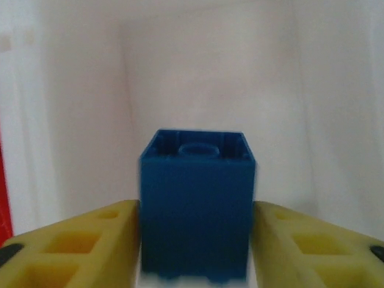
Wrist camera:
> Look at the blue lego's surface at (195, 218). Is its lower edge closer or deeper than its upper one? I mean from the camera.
Deeper
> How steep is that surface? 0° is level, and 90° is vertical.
11°
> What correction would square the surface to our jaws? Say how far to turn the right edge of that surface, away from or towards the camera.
Turn it away from the camera by 1°
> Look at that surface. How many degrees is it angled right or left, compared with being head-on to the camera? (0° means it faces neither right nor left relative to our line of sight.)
Left by 2°
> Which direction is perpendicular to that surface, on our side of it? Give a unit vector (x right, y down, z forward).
x=-0.04, y=0.30, z=-0.95
